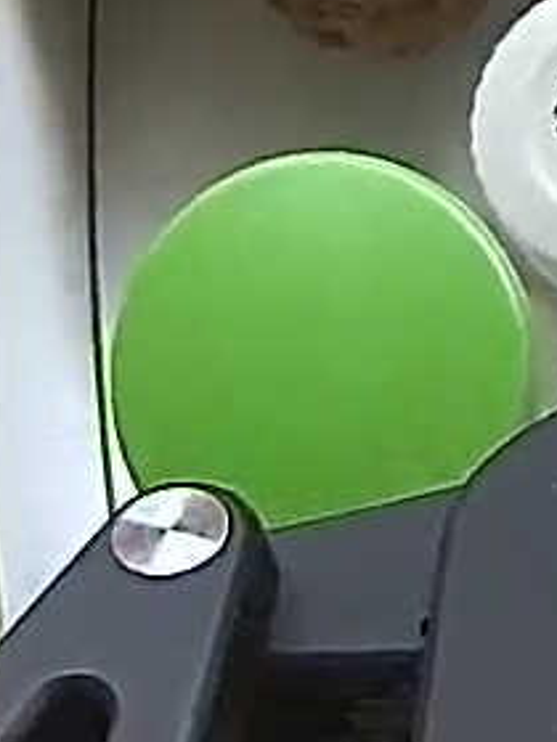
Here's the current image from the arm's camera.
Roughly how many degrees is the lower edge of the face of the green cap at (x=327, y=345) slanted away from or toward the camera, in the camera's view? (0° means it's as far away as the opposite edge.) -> toward by 17 degrees
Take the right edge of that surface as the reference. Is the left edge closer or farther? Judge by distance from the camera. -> farther
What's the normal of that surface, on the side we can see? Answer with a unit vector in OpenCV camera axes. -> (-0.37, -0.27, -0.89)
